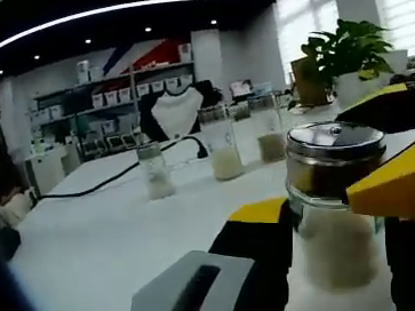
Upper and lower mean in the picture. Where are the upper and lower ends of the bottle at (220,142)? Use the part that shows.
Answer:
(211,106) and (231,178)
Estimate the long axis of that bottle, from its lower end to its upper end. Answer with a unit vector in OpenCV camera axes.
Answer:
[-0.27, -0.94, -0.19]
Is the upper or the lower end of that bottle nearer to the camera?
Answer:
Upper.
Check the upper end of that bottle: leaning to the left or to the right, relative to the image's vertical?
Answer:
Left.
